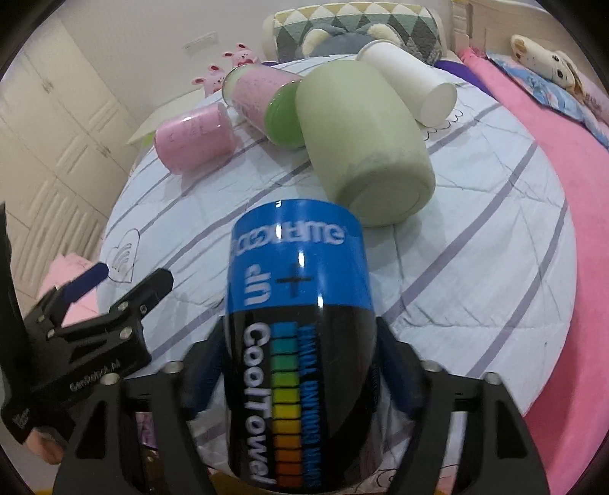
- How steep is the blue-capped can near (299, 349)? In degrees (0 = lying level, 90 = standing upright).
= 2 degrees
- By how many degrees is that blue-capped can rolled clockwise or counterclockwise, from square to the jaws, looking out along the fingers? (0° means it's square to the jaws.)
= 3 degrees counterclockwise
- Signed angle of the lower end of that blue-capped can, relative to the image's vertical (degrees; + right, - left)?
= 3
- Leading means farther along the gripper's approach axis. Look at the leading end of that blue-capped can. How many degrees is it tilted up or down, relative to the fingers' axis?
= 51 degrees up
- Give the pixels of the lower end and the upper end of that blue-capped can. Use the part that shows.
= (306, 493) and (293, 199)
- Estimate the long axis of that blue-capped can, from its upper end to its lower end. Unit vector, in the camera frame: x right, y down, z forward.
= x=0.05, y=0.89, z=-0.46
